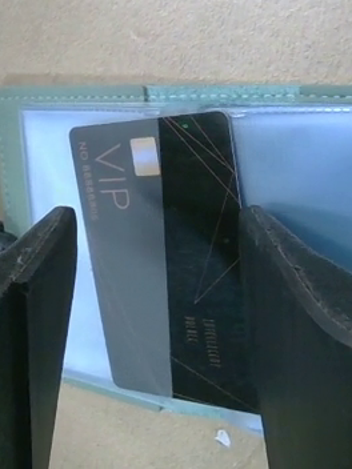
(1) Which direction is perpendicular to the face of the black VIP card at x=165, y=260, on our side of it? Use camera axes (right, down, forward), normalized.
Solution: [-0.51, 0.27, -0.82]
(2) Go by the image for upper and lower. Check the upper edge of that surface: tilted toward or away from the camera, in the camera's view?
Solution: Toward
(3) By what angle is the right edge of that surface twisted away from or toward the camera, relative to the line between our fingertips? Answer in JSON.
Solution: {"direction": "toward", "degrees": 32}
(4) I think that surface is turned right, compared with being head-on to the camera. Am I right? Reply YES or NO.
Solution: NO
